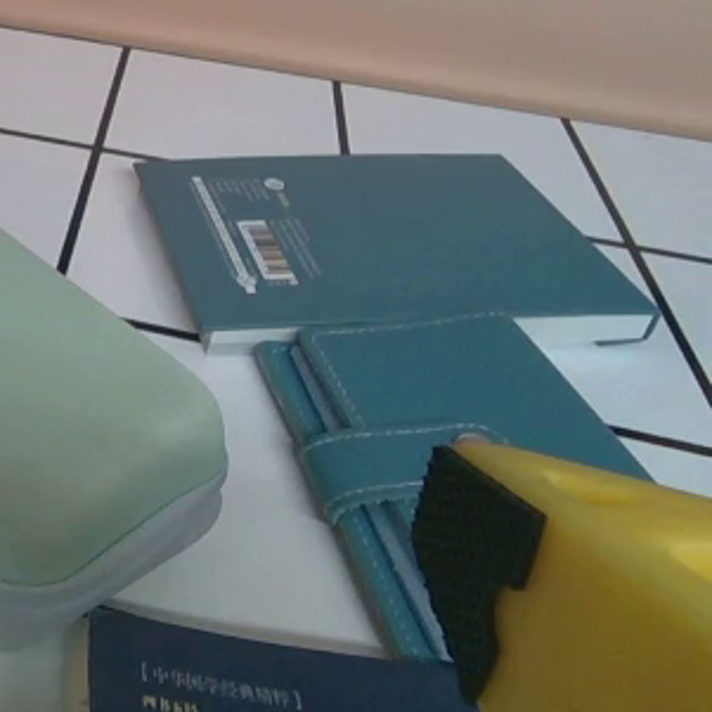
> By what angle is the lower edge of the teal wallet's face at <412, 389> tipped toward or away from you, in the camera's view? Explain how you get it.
Normal (right, down, forward): (0.23, -0.76, -0.61)
Result: 50 degrees toward
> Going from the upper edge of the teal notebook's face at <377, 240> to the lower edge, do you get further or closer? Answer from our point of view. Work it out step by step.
Normal (right, down, forward): (0.26, -0.72, -0.64)
Result: closer
